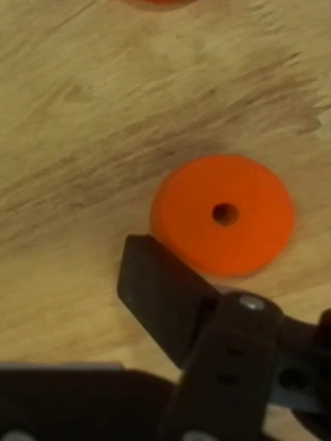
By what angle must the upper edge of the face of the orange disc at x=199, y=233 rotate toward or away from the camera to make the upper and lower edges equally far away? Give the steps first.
Normal (right, down, forward): (0.20, -0.05, -0.98)
Result: Turn it toward the camera by 2°.
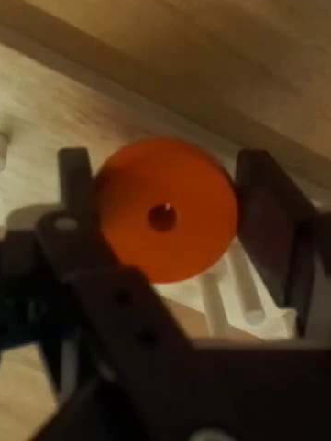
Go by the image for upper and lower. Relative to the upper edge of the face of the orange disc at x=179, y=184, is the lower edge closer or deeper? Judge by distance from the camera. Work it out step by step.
Normal (right, down, forward): (0.17, 0.28, -0.95)
Result: Deeper.
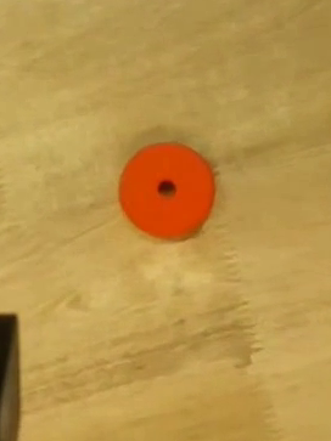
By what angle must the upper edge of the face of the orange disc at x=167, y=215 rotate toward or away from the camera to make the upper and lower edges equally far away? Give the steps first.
Normal (right, down, forward): (0.03, -0.04, -1.00)
Result: Turn it toward the camera by 3°.
